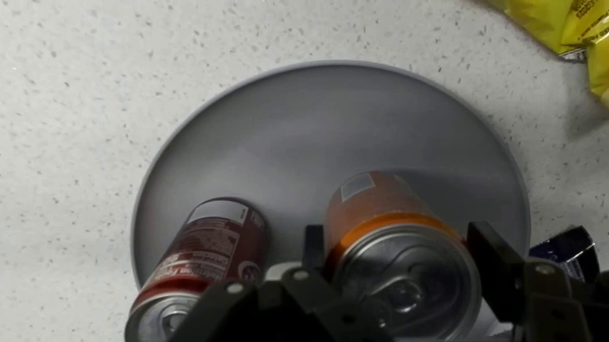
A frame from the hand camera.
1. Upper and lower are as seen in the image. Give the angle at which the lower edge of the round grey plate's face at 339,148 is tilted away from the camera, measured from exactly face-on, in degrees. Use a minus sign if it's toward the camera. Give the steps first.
Normal (right, down, forward): x=0.01, y=0.34, z=-0.94
Result: 17
